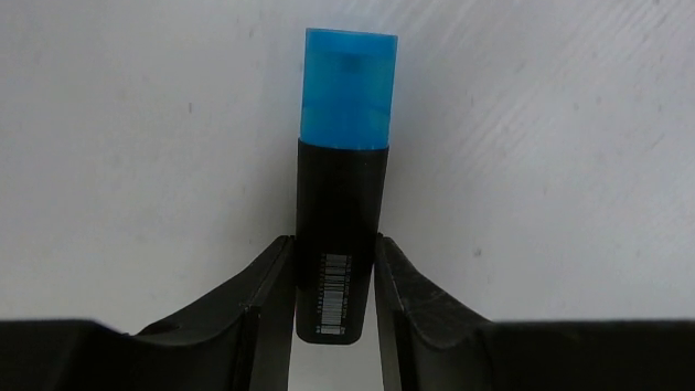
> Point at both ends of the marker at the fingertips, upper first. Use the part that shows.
(353,31) and (325,343)
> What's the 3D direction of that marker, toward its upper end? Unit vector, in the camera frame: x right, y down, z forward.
[0.09, -0.93, -0.36]
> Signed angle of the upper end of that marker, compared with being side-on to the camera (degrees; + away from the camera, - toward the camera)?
-23
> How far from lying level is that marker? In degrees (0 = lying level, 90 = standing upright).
2°.
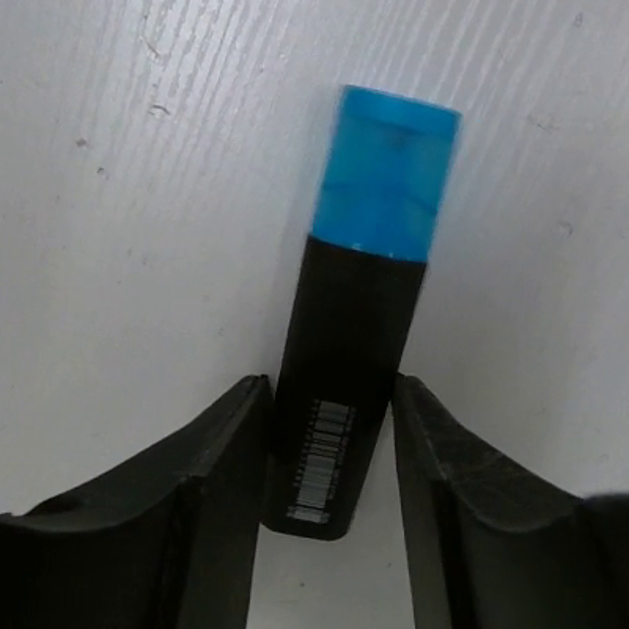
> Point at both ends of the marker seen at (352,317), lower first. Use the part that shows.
(301,536) and (404,98)
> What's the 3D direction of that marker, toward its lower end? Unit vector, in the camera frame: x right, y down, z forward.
[-0.20, 0.94, 0.27]
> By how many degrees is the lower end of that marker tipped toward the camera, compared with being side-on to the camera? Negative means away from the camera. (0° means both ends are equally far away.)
-17
